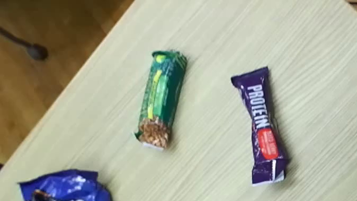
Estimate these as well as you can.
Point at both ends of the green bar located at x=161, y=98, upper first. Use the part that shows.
x=171, y=49 and x=150, y=147
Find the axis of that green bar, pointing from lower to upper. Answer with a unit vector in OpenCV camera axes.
(0.23, -0.97, 0.11)
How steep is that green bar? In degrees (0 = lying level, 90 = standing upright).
1 deg
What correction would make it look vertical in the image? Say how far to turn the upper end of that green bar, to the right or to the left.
turn it left by 12 deg
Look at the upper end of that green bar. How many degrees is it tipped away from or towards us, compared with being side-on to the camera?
away by 6 deg
